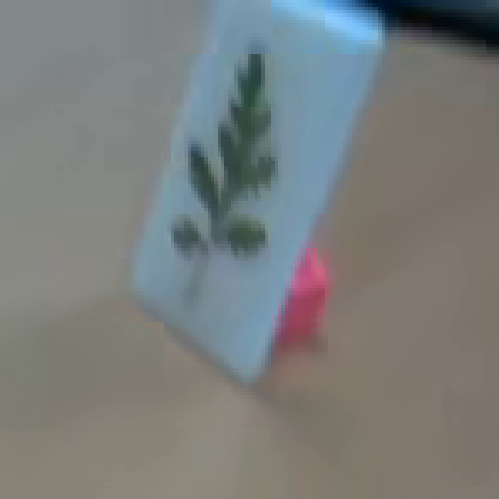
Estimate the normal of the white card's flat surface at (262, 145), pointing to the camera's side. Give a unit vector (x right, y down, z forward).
[-0.64, 0.03, -0.77]

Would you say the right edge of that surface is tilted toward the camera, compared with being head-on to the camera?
Yes.

